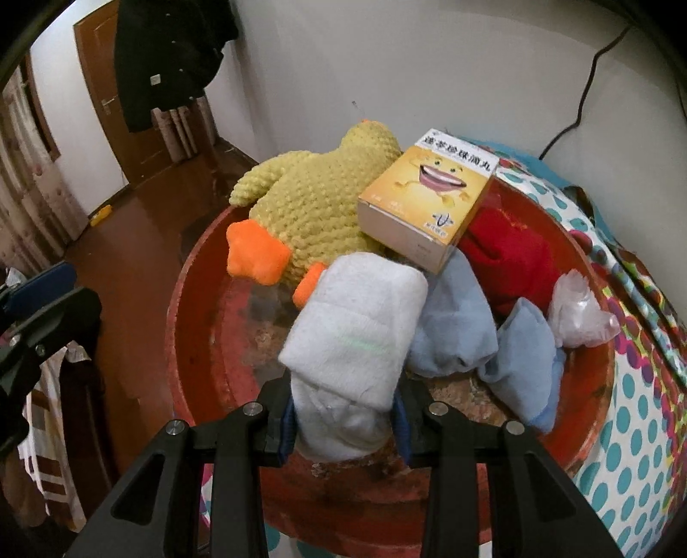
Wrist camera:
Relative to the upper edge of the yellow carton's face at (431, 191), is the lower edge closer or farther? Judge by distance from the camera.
Closer.
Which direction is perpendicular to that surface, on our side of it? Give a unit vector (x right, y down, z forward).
x=-0.14, y=-0.44, z=-0.89
